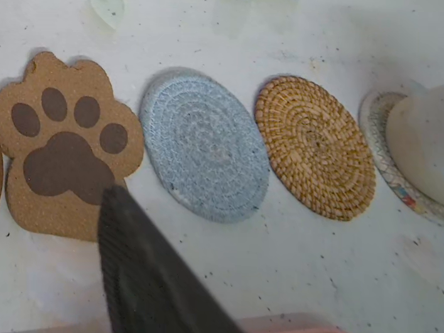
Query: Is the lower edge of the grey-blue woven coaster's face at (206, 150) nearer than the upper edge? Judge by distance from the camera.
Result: Yes
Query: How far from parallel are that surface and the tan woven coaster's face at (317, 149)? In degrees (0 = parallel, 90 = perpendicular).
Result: 1 degree
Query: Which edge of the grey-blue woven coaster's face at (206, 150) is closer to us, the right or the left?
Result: The left edge
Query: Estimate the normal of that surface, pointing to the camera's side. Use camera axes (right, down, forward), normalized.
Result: x=0.62, y=-0.20, z=-0.76
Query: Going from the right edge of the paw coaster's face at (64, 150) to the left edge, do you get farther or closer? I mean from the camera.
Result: Closer
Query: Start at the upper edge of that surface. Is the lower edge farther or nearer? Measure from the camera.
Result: Nearer
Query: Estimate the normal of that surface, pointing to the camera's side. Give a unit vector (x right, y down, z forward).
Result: x=0.62, y=-0.20, z=-0.76
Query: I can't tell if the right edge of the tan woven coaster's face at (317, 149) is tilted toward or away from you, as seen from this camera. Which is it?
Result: Away from me
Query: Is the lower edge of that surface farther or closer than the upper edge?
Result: Closer
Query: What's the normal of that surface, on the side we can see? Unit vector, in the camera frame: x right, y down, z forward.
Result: x=0.63, y=-0.21, z=-0.75
